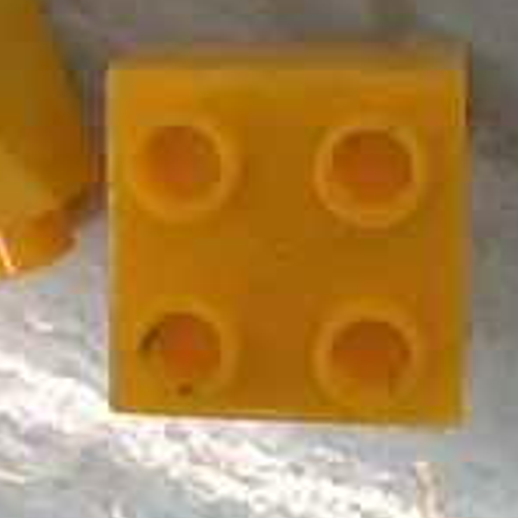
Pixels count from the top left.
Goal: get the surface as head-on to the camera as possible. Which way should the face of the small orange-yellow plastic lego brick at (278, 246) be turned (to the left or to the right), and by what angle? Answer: Turn it 6 degrees right.
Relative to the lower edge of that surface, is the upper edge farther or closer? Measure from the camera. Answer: Closer.
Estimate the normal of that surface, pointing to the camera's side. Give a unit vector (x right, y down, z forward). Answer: x=-0.12, y=0.21, z=-0.97
